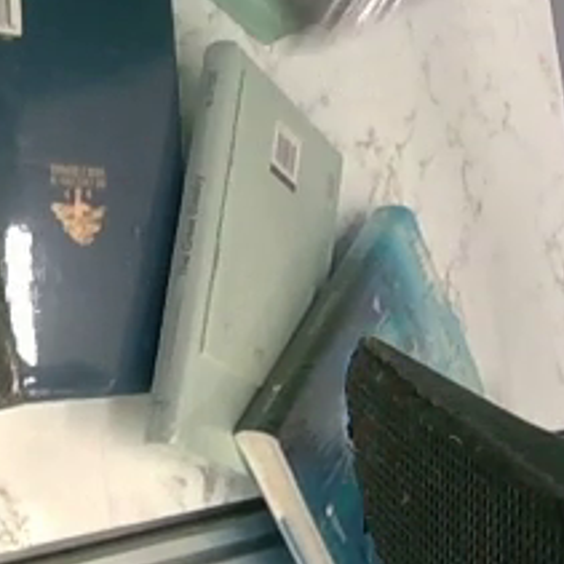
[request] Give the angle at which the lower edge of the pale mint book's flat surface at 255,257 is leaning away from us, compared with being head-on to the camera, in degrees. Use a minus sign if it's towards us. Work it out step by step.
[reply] Normal (right, down, forward): (0.89, -0.01, -0.45)
Result: -3
